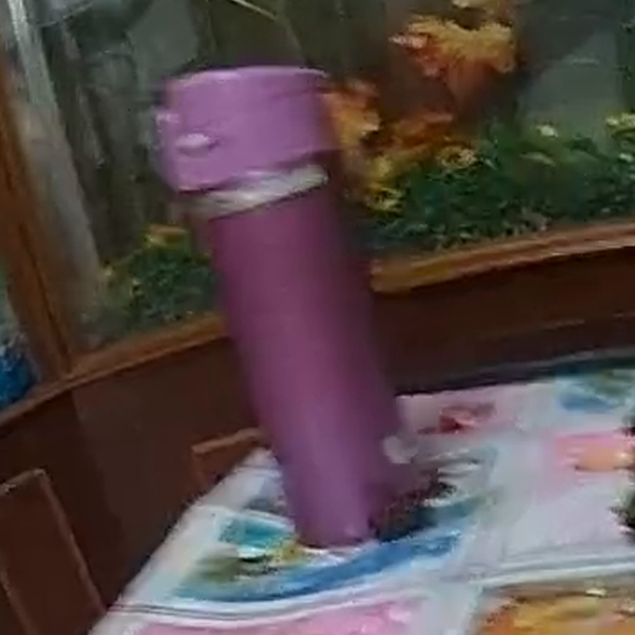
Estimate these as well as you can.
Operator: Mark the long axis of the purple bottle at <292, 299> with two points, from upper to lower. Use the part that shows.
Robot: <226, 60> and <367, 543>
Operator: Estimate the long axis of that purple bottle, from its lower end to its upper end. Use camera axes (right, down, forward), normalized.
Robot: [-0.29, -0.94, -0.18]
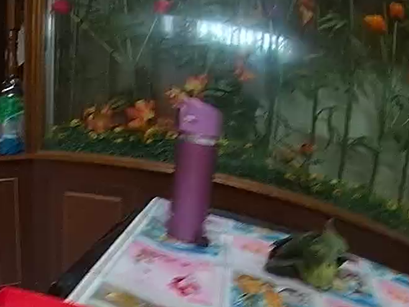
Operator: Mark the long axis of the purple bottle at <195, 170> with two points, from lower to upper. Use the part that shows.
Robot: <184, 241> and <202, 99>
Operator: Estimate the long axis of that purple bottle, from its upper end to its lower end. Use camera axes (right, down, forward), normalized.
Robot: [-0.16, 0.98, 0.11]
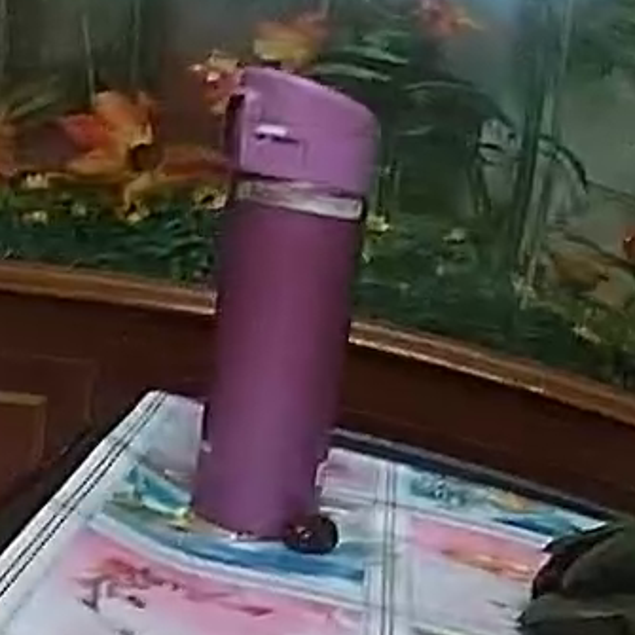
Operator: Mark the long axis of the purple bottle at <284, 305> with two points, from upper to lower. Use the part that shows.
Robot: <312, 73> and <248, 540>
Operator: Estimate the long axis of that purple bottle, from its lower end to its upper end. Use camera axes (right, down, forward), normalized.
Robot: [0.18, -0.97, -0.15]
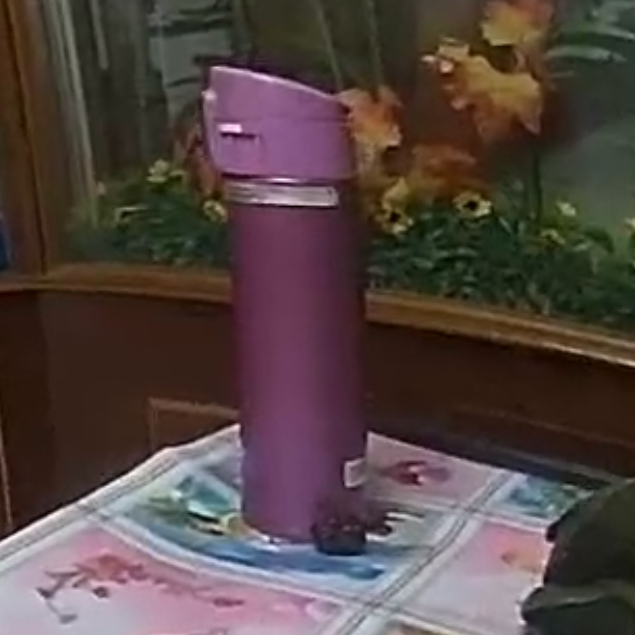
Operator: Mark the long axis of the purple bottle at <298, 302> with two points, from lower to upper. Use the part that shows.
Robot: <308, 543> and <273, 65>
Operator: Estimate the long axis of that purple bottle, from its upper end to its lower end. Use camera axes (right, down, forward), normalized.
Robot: [0.00, 0.98, 0.17]
